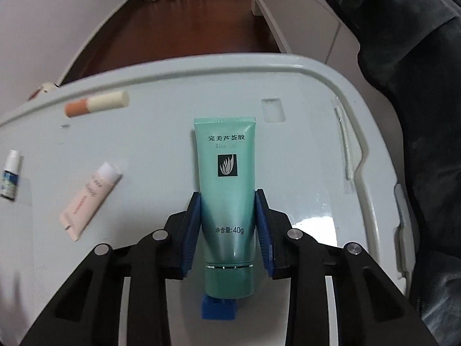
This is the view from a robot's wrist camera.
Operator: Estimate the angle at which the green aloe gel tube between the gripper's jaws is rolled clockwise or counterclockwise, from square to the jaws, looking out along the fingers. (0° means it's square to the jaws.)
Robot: 0°
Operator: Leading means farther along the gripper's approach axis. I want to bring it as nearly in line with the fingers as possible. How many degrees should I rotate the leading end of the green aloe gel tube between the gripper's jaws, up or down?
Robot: turn it 59° down
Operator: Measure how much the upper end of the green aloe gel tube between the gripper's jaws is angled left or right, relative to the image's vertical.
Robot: 0°
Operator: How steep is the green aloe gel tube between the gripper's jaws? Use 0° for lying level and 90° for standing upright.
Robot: 10°
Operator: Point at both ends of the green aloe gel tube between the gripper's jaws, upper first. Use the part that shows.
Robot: <229, 117> and <228, 298>
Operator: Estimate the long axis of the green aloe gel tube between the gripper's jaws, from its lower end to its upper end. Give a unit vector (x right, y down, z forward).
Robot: x=0.00, y=-0.99, z=0.16
